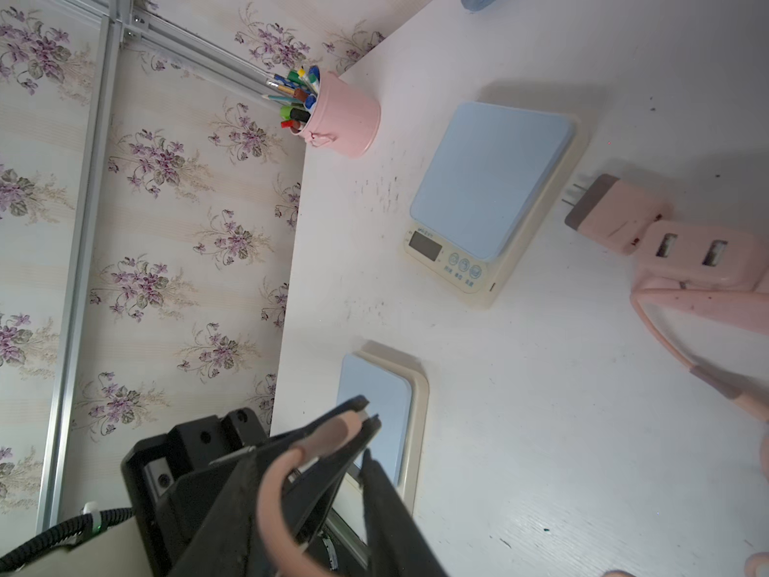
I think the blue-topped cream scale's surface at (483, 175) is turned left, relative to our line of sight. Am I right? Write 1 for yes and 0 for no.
1

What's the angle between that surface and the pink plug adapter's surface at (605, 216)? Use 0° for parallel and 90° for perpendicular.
3 degrees

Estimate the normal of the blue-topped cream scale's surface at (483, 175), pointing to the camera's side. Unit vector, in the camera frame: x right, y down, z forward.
[-0.70, -0.11, -0.70]

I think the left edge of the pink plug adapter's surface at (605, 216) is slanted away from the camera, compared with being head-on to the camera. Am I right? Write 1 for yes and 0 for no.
1

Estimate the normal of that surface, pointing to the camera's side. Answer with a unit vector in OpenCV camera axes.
[-0.66, -0.09, -0.75]

